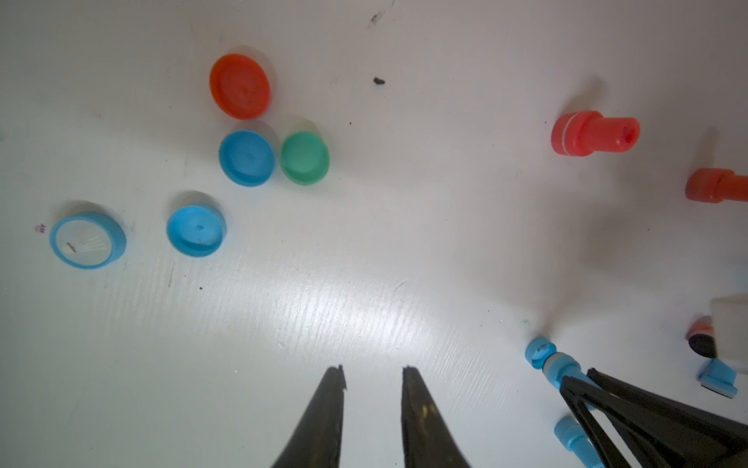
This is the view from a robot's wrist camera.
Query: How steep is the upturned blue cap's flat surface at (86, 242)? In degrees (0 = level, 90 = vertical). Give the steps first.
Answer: Normal (right, down, forward): [0.26, 0.27, -0.93]
Up: [0.23, 0.30, -0.93]
Result: 2 degrees.
